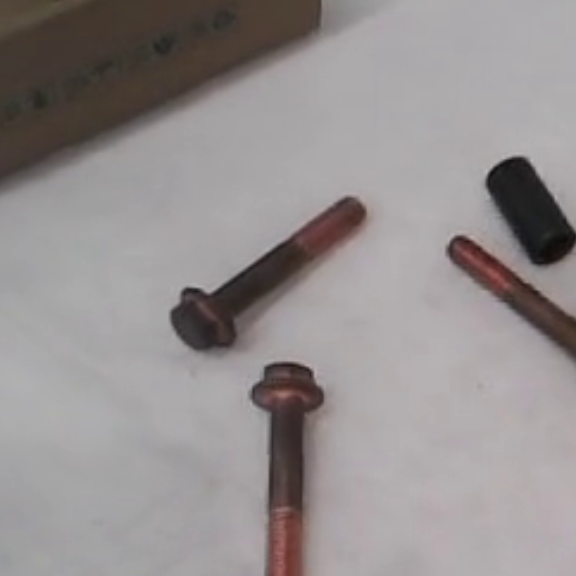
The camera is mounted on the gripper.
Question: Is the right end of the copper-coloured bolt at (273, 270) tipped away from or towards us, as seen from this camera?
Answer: Away from us.

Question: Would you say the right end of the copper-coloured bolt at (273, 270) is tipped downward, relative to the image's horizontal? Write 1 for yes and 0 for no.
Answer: 0

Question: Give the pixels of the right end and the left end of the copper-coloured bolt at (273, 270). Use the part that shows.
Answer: (362, 205) and (180, 337)

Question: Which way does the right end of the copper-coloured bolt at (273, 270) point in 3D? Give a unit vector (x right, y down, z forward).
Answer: [0.68, -0.53, 0.51]

